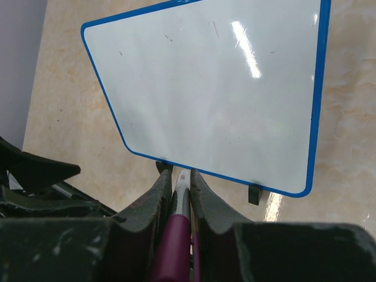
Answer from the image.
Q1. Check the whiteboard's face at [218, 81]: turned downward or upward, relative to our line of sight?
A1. Down

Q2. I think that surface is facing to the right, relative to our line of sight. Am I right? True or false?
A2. False

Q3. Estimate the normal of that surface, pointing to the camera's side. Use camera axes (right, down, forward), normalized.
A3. (-0.56, 0.51, -0.65)

